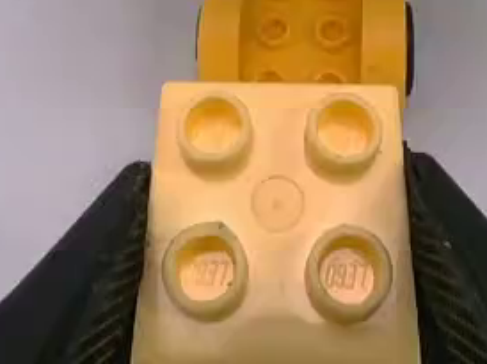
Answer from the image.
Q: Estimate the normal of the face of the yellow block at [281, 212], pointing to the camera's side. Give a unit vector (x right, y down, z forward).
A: [-0.03, -0.24, -0.97]
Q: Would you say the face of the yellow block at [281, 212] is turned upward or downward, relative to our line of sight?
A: Upward
